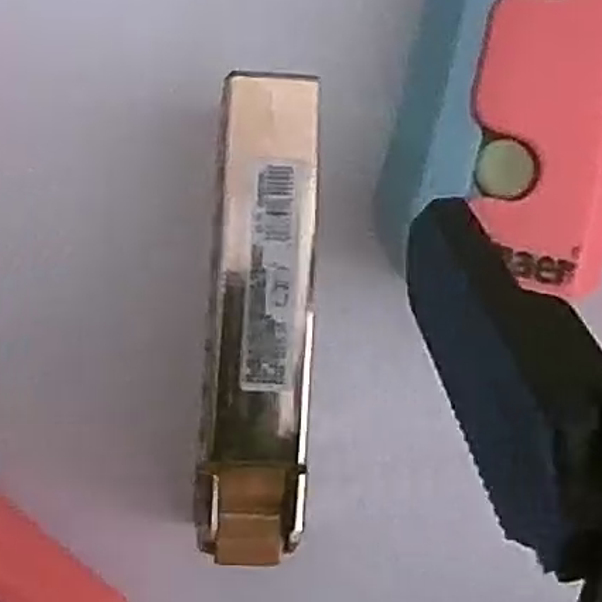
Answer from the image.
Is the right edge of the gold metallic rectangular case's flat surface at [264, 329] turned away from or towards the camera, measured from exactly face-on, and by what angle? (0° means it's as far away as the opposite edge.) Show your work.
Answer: Normal (right, down, forward): (0.10, -0.04, -0.99)
Result: 3° away
